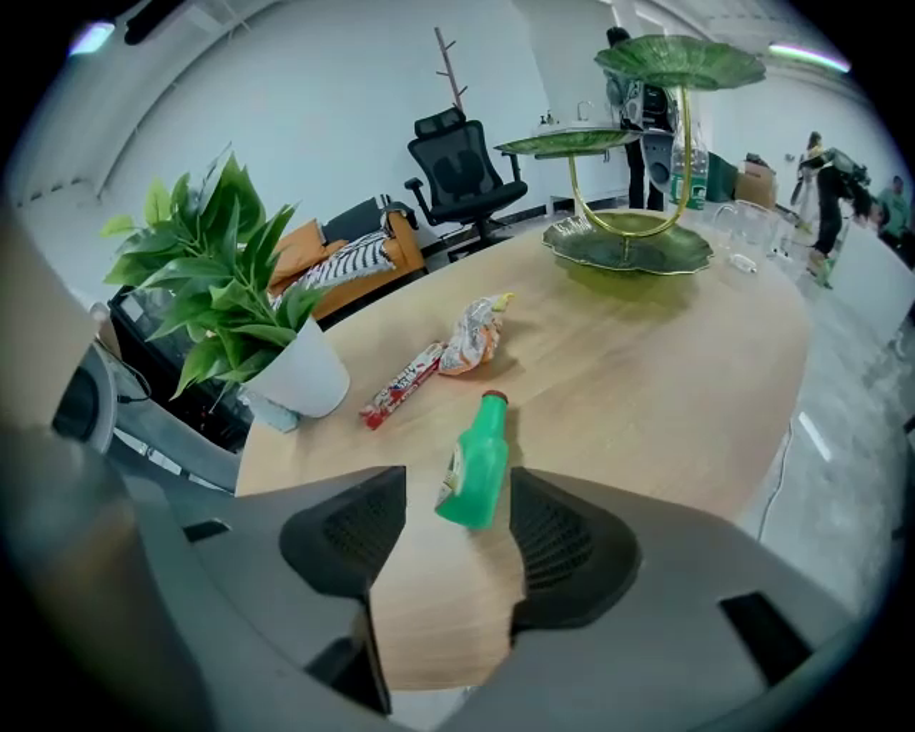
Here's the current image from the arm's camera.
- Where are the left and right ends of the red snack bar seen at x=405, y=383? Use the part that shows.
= x=364, y=423 and x=445, y=345
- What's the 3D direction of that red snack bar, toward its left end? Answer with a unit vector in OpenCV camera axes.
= [-0.67, 0.68, -0.30]
